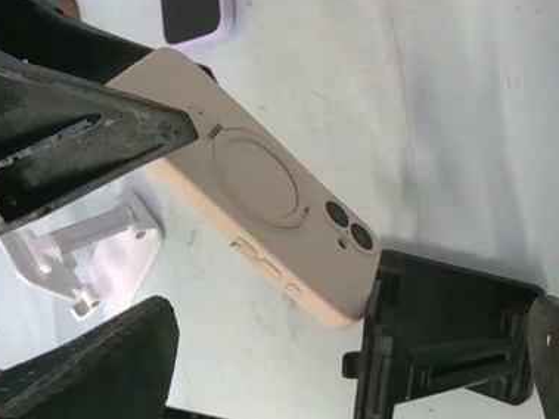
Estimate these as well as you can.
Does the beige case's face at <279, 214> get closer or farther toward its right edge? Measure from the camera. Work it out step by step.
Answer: Normal (right, down, forward): [0.50, -0.48, -0.72]
Result: Farther
